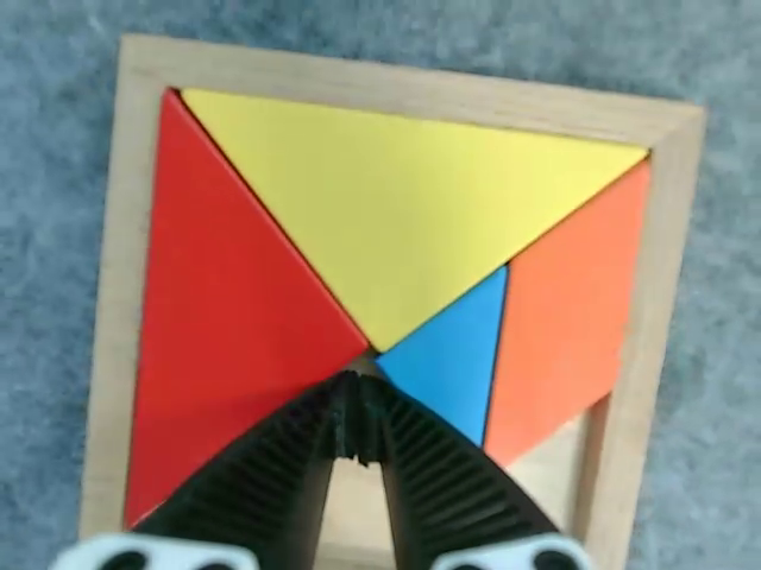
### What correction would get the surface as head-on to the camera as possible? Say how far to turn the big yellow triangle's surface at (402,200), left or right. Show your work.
Normal (right, down, forward): [-0.05, 0.03, -1.00]
Result: Turn it 1 degree right

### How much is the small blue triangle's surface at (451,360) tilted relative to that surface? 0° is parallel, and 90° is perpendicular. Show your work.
Normal (right, down, forward): [-0.06, 0.10, -0.99]
Other normal: [-0.05, 0.03, -1.00]
Result: 4 degrees

